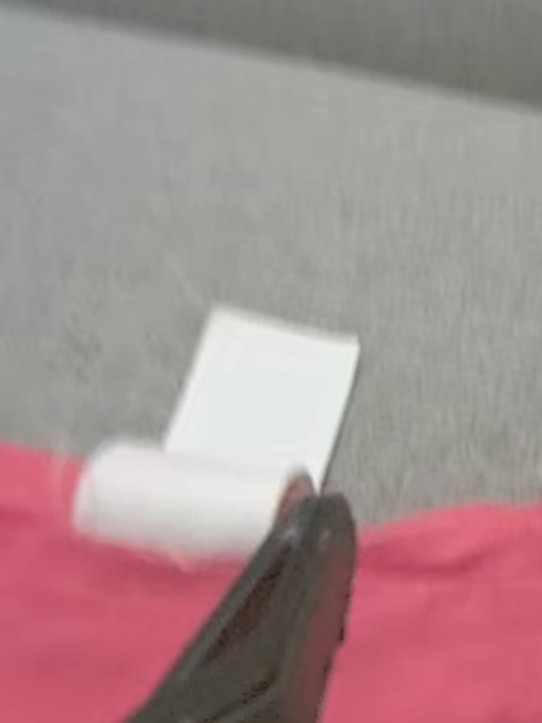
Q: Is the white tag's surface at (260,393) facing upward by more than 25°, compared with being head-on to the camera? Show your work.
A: Normal (right, down, forward): [-0.06, -0.69, -0.73]
Result: yes
